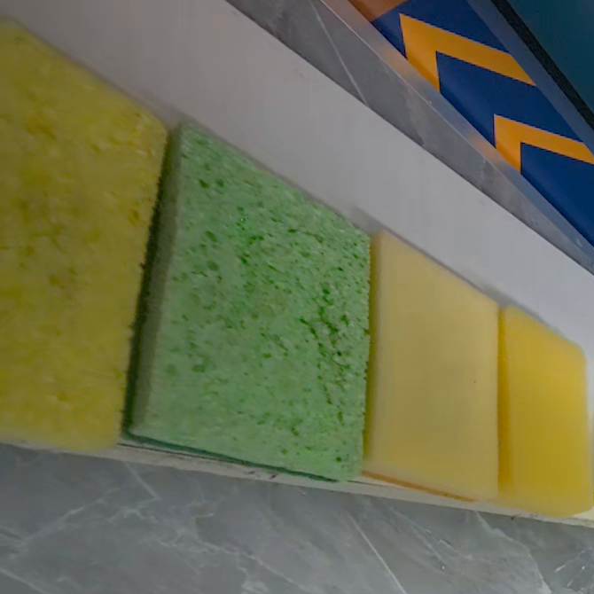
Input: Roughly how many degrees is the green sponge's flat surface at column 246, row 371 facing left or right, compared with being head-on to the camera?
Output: 33° right.
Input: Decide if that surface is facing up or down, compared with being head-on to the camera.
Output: Up.
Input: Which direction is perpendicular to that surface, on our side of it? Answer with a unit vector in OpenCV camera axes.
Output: x=0.57, y=-0.33, z=-0.75
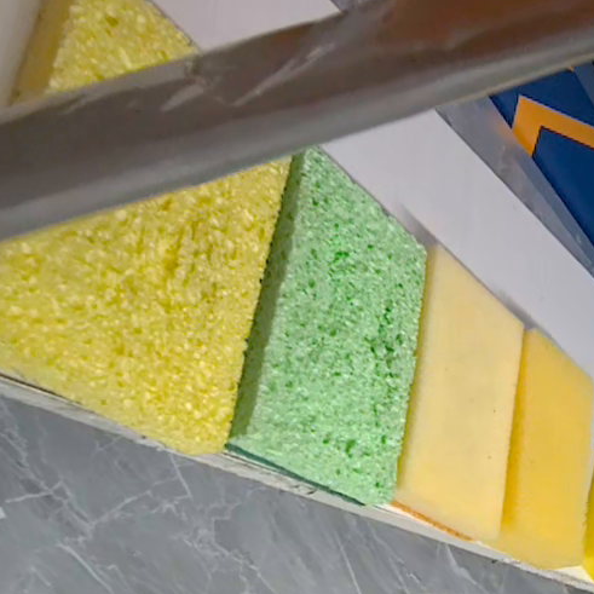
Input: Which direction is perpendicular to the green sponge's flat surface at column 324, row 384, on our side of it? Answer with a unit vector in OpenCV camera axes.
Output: x=0.69, y=-0.20, z=-0.69
